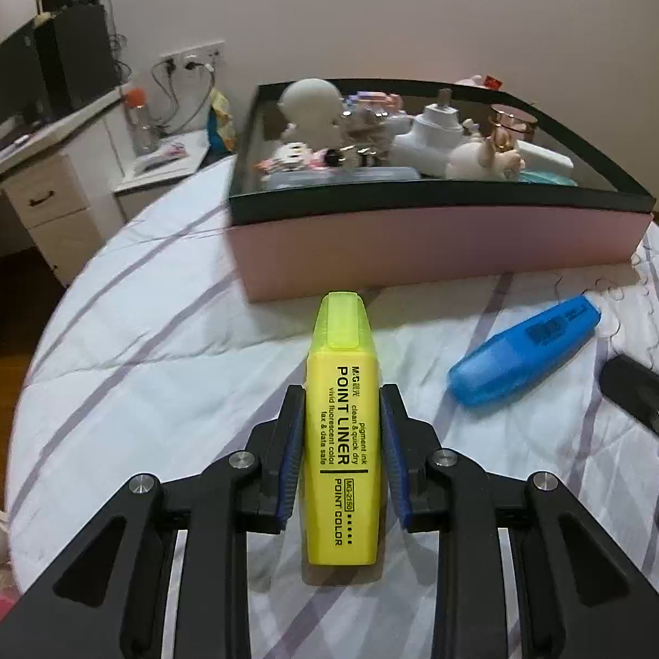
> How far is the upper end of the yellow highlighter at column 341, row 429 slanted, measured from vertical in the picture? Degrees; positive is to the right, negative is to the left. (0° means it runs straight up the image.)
1
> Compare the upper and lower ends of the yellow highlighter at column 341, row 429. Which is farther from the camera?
the upper end
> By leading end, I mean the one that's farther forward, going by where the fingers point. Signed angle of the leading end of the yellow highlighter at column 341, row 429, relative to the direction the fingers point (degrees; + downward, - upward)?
-41
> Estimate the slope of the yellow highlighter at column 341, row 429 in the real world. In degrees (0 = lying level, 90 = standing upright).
7 deg
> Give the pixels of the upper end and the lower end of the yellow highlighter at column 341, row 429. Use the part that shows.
column 343, row 292 and column 339, row 565
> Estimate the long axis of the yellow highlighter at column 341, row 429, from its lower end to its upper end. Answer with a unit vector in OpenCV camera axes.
x=0.03, y=-0.86, z=0.51
